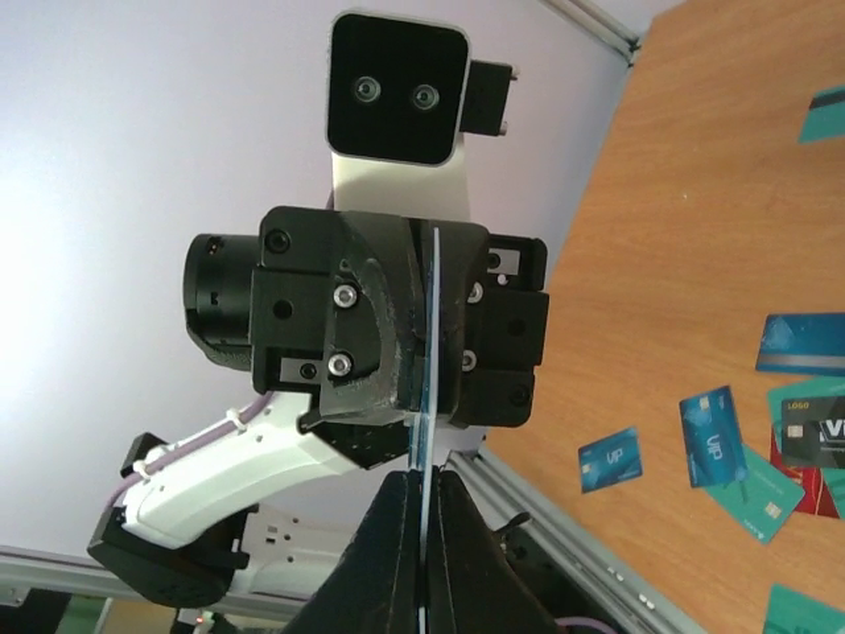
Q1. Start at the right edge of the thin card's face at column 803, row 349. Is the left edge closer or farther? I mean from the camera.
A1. Farther.

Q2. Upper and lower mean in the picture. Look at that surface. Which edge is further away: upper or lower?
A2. The upper edge.

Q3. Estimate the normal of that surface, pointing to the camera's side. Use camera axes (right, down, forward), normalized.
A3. (-0.87, -0.33, -0.36)

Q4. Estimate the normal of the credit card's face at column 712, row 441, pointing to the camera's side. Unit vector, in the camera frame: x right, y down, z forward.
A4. (-0.87, -0.34, -0.36)

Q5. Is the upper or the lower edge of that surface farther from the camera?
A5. The upper edge.

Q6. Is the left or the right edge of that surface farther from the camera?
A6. The left edge.

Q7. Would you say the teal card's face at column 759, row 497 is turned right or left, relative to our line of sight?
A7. Left.

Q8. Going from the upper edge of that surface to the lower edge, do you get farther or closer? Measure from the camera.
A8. Closer.

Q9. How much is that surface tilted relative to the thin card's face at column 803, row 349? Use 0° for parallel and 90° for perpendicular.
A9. 0°.

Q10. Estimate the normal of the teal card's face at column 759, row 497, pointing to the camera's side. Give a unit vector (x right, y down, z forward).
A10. (-0.87, -0.33, -0.36)

